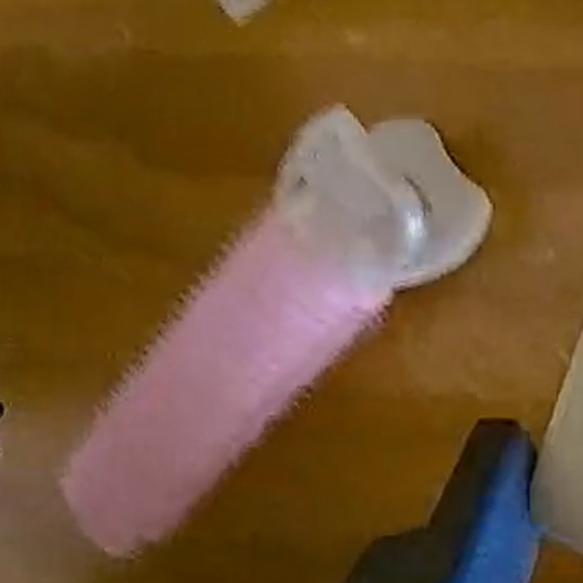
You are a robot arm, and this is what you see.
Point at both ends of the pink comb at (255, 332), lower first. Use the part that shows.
(86, 538) and (436, 132)
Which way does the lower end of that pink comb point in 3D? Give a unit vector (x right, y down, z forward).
[-0.60, 0.66, 0.46]
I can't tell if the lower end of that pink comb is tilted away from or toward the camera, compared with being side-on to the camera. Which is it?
Away from the camera.
